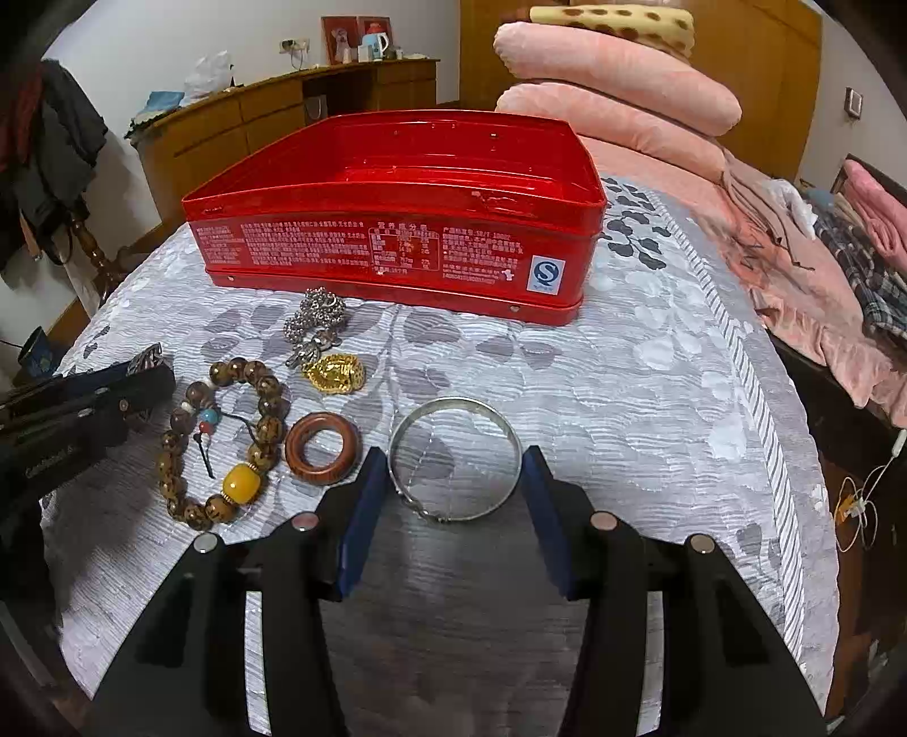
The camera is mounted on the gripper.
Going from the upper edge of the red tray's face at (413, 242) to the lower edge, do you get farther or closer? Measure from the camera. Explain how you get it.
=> Normal (right, down, forward): [-0.20, 0.75, -0.63]
Result: farther
